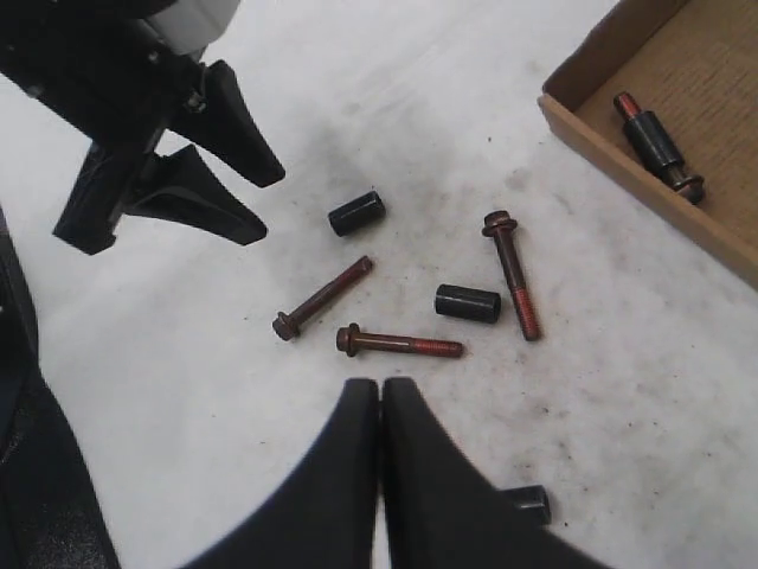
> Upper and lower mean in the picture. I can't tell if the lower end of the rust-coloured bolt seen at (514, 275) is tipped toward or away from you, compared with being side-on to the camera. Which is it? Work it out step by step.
Ends: lower (535, 340); upper (494, 212)
Axis, upper to lower (right, down, forward): [0.22, 0.94, -0.27]
Result: toward
